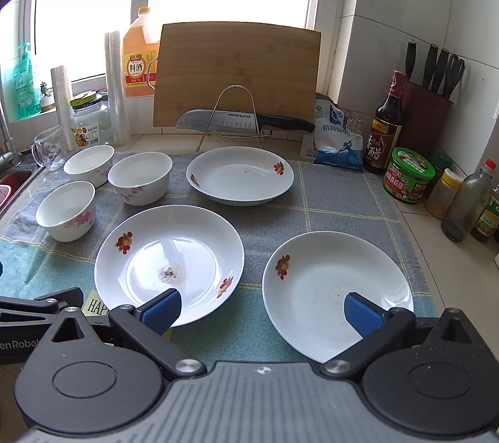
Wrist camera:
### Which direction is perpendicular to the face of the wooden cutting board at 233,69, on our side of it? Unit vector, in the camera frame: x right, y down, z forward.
[0.02, 0.39, -0.92]

